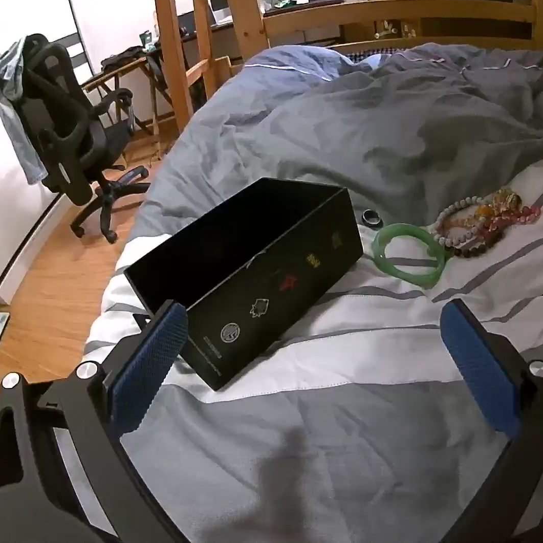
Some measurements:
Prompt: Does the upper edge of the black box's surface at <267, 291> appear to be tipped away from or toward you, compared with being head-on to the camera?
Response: toward

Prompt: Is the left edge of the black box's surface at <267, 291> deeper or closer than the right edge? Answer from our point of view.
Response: closer

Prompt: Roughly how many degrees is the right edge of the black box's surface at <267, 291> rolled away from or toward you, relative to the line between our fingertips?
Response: away by 44 deg

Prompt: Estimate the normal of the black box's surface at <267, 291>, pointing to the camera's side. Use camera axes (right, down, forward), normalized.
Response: (0.60, 0.28, -0.75)

